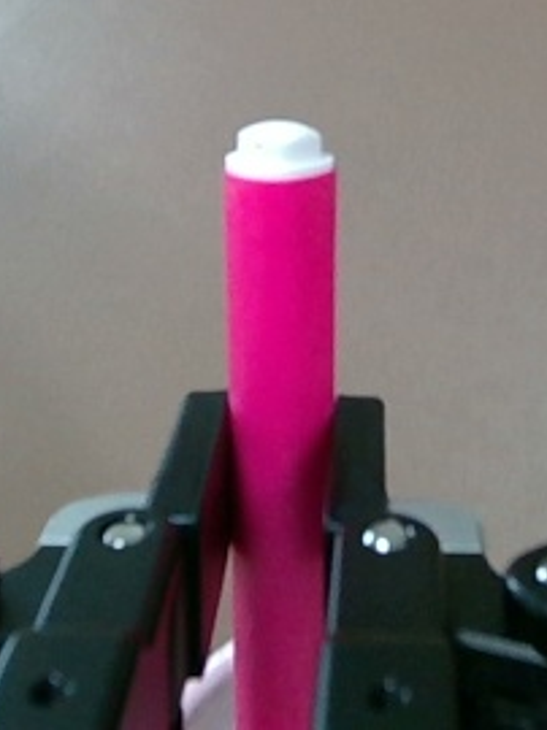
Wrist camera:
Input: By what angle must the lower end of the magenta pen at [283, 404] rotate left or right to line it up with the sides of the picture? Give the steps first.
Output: Ends: lower [281, 729]; upper [284, 122]
Result: 0 degrees
